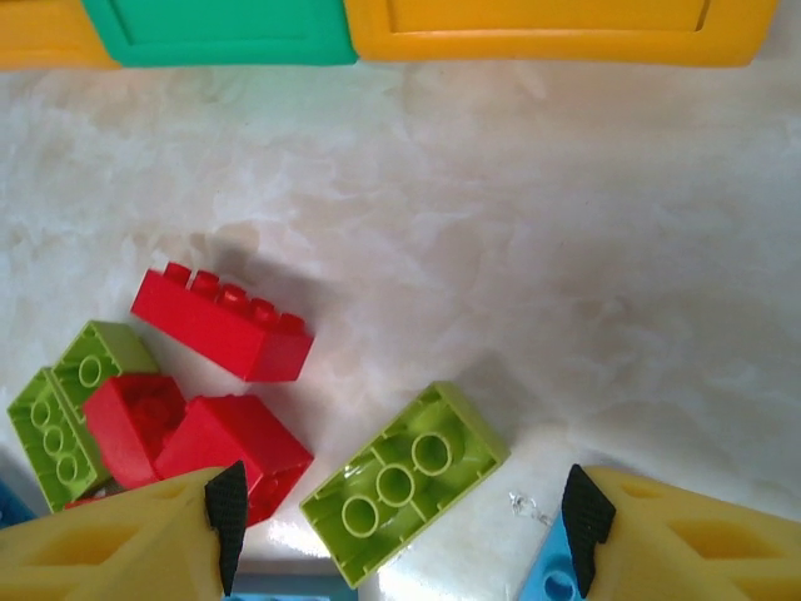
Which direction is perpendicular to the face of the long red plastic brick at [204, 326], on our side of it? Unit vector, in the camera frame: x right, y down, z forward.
(-0.37, -0.12, -0.92)
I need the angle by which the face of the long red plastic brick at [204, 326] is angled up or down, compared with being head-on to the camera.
Up by 6°.
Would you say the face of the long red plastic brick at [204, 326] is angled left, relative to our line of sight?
Yes.
